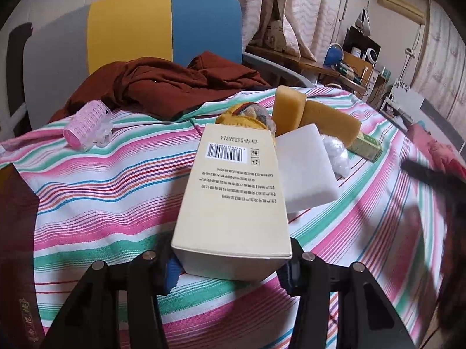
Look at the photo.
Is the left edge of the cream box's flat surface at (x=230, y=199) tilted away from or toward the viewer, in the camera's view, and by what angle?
6 degrees toward the viewer

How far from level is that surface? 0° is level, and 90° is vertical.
3 degrees

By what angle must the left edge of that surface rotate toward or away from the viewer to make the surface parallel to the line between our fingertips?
Turn it 4 degrees away from the viewer

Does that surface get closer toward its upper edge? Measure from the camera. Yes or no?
No

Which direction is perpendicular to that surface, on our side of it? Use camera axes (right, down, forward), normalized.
x=0.10, y=-0.69, z=-0.72

